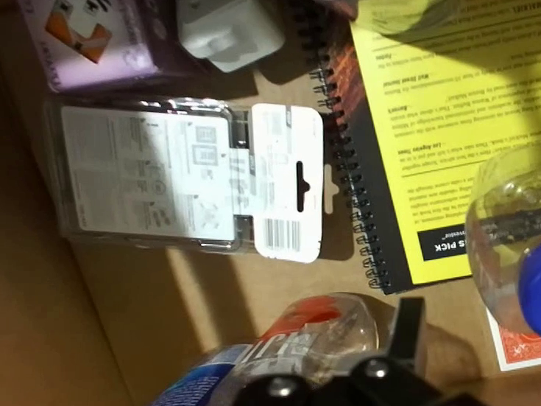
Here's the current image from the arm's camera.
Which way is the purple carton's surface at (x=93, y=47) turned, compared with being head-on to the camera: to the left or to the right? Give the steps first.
Normal (right, down, forward): [-0.34, 0.21, -0.92]
Result: To the left.
